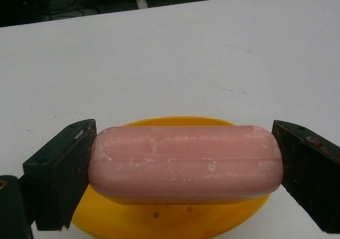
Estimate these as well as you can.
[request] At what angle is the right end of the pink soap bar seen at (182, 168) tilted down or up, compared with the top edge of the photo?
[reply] 0°
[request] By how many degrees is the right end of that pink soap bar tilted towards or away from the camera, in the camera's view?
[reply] away by 5°
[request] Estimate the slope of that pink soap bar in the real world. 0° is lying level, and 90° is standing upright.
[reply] 1°
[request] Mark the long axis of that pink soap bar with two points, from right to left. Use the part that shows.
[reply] (282, 168) and (88, 168)
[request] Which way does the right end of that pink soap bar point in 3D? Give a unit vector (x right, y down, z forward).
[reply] x=1.00, y=0.00, z=0.02
